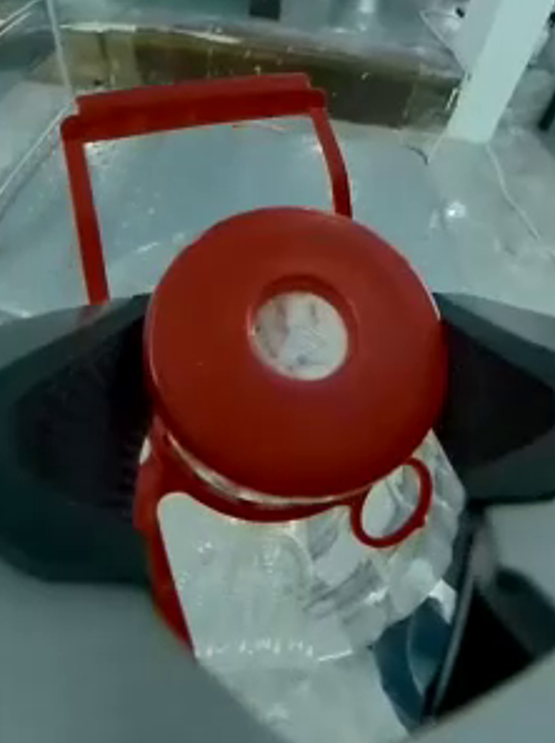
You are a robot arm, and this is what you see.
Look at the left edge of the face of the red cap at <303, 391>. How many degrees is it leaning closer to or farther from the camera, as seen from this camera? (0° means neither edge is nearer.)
8 deg closer to the camera.

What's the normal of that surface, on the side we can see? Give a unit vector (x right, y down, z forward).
[0.08, -0.03, -1.00]

